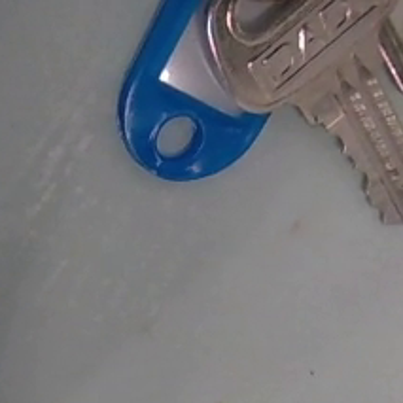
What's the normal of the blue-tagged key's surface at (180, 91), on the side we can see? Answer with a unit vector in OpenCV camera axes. [0.25, 0.31, -0.92]
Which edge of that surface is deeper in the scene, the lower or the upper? The lower edge.
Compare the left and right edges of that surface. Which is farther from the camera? The right edge.
